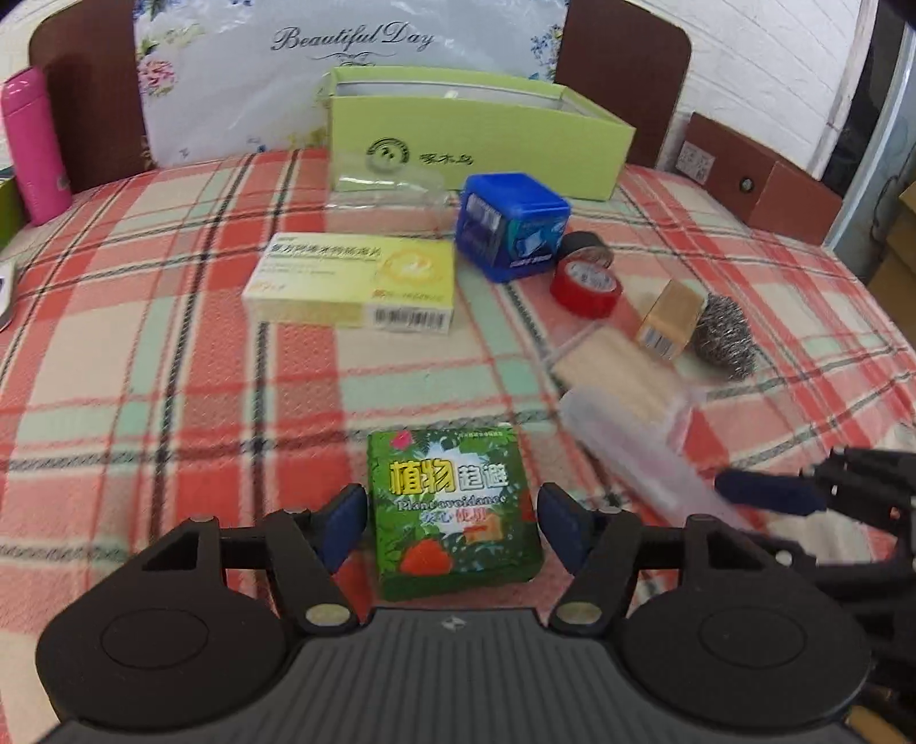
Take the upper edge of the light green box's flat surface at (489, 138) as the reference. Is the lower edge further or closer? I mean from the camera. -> Further.
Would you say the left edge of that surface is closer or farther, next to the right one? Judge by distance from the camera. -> Closer.
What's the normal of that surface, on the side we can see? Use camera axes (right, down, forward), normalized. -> x=0.23, y=0.78, z=-0.58
